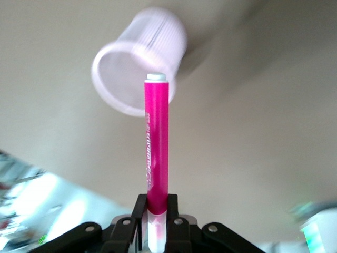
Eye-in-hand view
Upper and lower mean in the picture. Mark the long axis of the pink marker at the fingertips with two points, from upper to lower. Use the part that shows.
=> (156, 72) and (158, 252)
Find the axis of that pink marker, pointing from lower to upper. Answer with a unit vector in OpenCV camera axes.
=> [0.01, -0.96, -0.28]
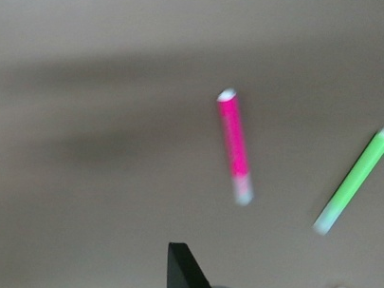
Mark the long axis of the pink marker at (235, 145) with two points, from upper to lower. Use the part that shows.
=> (224, 89) and (246, 204)
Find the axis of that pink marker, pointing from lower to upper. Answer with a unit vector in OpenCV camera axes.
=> [-0.19, -0.85, -0.49]
